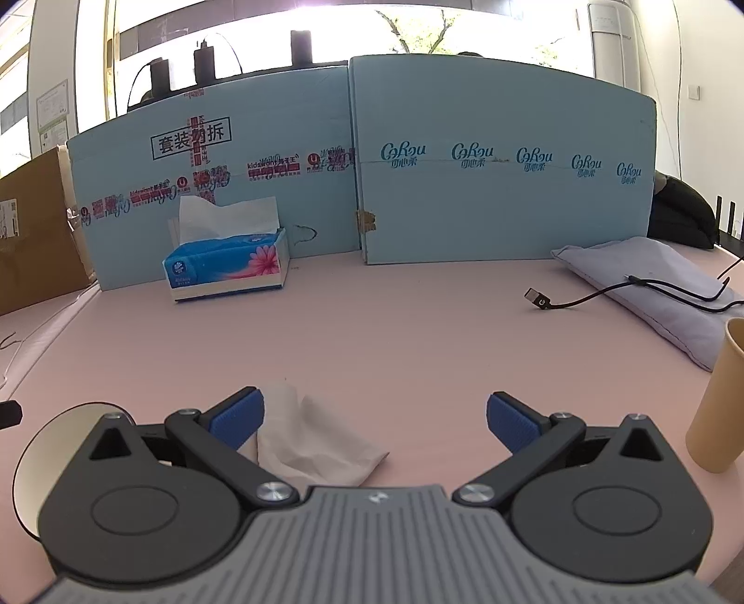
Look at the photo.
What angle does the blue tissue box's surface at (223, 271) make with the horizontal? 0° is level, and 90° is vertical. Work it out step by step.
Normal (right, down, forward): [0.14, 0.44, -0.89]
Up: [-0.06, -0.87, -0.48]
Result: 88°

